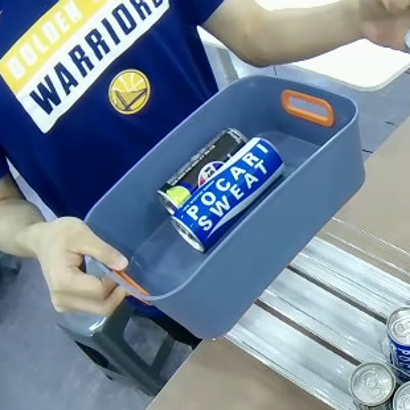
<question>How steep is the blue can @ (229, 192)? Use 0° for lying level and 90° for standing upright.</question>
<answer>2°.</answer>
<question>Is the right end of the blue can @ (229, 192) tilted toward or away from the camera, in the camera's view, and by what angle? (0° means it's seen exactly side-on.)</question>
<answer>15° away.</answer>
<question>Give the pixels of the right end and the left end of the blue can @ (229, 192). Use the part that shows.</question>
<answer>(275, 148) and (184, 238)</answer>
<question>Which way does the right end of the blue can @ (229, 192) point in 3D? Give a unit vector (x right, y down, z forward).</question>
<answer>x=0.69, y=-0.69, z=0.20</answer>
